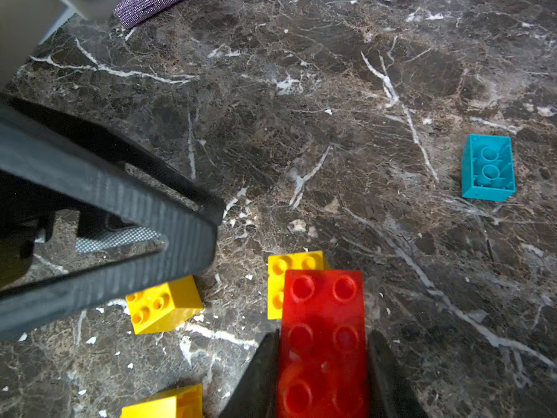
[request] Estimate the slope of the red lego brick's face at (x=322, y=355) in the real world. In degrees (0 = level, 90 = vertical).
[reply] 14 degrees
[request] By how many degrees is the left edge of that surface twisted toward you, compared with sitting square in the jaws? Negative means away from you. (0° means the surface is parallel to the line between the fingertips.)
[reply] 2
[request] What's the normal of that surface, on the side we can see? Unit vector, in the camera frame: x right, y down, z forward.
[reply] x=-0.10, y=-0.51, z=-0.85
